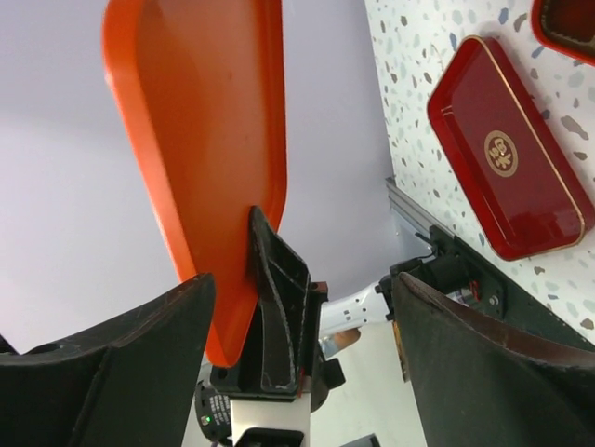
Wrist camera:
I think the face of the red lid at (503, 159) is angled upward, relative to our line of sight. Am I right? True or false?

false

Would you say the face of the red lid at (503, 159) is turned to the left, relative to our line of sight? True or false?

true

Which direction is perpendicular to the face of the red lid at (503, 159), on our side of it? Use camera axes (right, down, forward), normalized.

(-0.94, 0.35, -0.06)

